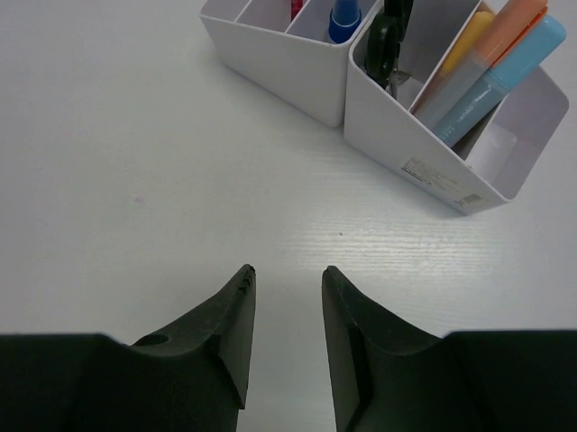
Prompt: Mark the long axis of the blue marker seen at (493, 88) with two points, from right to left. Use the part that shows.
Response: (560, 23) and (440, 138)

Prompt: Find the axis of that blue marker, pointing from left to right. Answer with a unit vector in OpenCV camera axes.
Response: (0.46, -0.57, -0.68)

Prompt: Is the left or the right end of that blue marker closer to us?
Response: The right end

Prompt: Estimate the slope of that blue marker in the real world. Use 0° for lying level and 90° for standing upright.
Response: 45°

